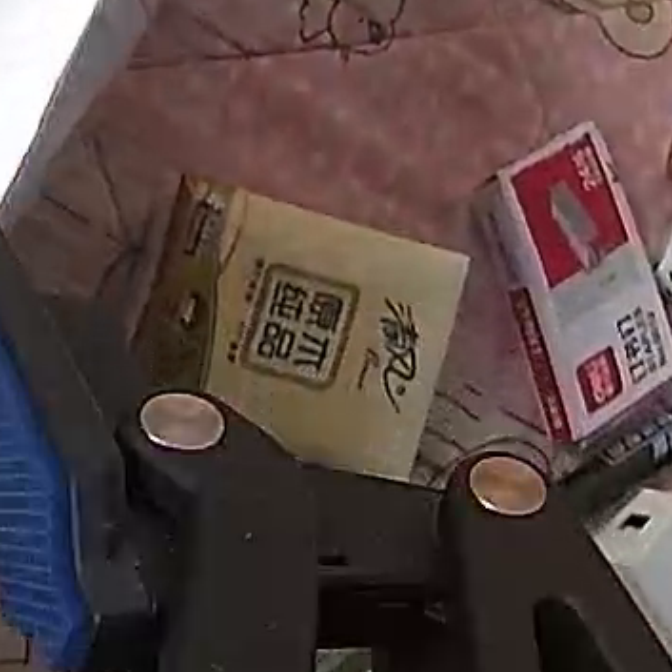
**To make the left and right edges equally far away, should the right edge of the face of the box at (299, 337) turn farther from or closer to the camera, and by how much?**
turn it 20 degrees closer to the camera

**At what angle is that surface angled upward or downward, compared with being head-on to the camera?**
4 degrees up

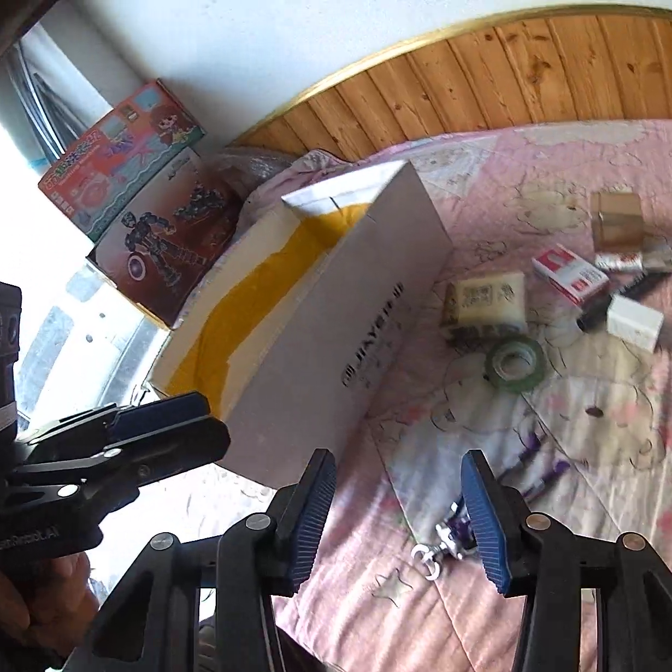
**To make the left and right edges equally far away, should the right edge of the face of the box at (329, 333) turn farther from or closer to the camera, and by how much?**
turn it 41 degrees closer to the camera

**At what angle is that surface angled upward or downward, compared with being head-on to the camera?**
9 degrees down

